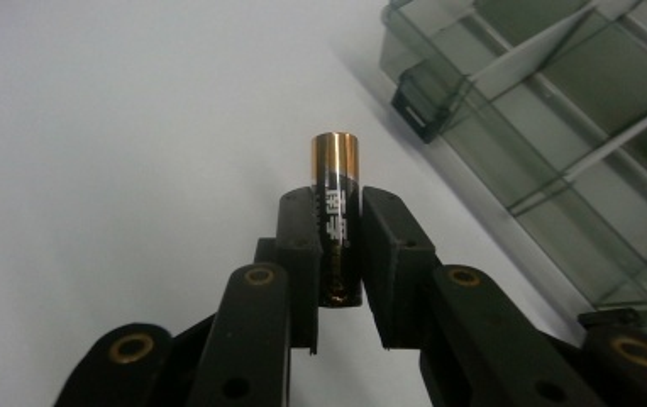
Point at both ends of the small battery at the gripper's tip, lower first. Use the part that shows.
(343, 306) and (334, 132)

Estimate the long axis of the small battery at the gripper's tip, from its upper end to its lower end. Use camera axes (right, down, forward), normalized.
[0.05, 1.00, -0.08]

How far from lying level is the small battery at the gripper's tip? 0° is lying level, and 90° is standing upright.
13 deg

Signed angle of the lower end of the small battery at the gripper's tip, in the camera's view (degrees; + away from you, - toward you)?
-2

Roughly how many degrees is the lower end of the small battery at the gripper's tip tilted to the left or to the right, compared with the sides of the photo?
3 deg to the right

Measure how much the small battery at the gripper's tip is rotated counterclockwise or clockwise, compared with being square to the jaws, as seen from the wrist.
3 deg counterclockwise

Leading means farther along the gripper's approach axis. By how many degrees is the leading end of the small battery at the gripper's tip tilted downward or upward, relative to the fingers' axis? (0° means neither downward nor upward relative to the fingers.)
67 deg upward

